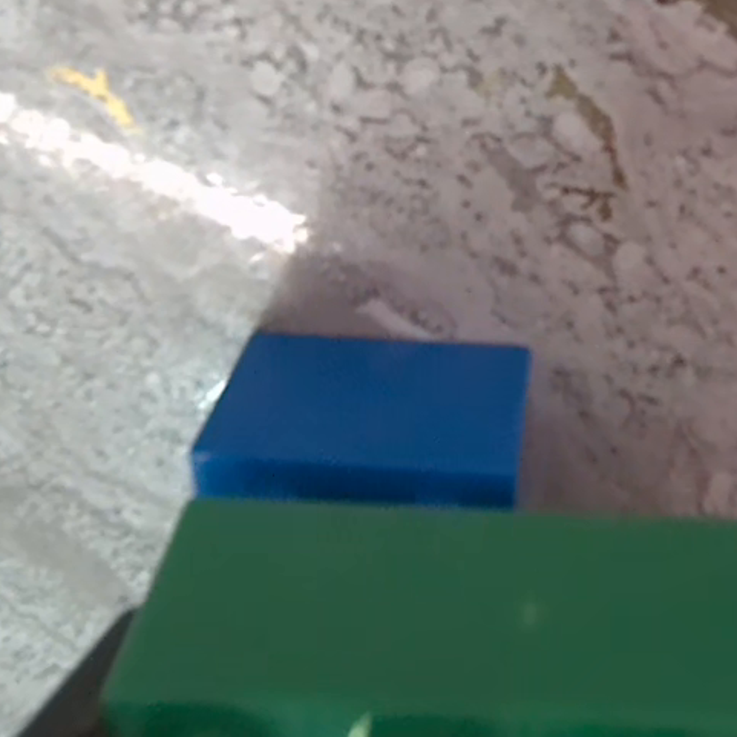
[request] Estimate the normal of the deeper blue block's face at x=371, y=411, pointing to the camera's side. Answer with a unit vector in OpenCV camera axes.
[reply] [-0.04, -0.76, -0.65]
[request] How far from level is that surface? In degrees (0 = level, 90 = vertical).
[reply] 85 degrees
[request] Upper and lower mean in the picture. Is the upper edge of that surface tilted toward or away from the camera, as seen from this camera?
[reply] away
